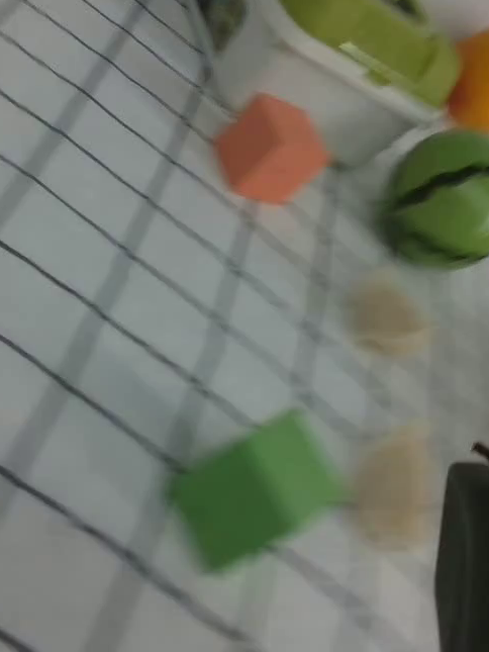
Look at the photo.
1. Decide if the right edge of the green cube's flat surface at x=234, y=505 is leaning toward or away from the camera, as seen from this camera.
Toward the camera.
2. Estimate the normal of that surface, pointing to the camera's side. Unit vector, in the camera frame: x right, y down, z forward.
[-0.45, 0.14, -0.88]
